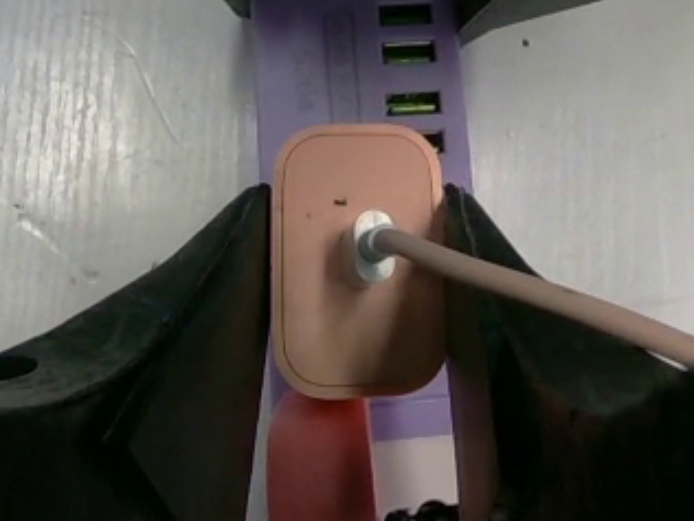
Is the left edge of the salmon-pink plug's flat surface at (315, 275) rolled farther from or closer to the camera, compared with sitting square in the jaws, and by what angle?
Closer to the camera by 6 deg
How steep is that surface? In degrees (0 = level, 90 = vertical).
2 deg
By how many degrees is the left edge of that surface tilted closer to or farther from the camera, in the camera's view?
Closer to the camera by 1 deg
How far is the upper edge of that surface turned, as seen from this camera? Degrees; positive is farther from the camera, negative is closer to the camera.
2
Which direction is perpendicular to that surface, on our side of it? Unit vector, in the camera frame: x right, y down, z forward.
x=0.05, y=-0.05, z=-1.00
